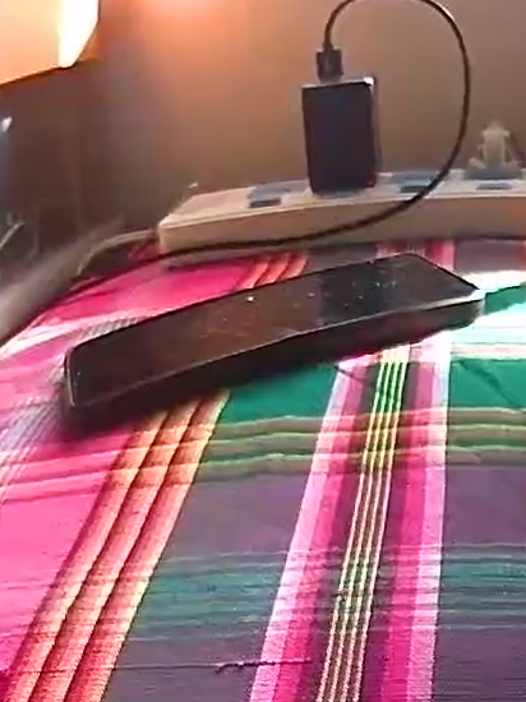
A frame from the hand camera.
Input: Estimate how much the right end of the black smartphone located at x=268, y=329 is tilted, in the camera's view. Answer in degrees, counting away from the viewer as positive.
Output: 10
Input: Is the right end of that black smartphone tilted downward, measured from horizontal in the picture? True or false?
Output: false
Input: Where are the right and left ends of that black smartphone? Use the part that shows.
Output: x=480, y=284 and x=62, y=396
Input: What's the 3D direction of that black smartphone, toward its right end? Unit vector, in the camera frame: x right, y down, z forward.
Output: [0.96, -0.24, 0.15]
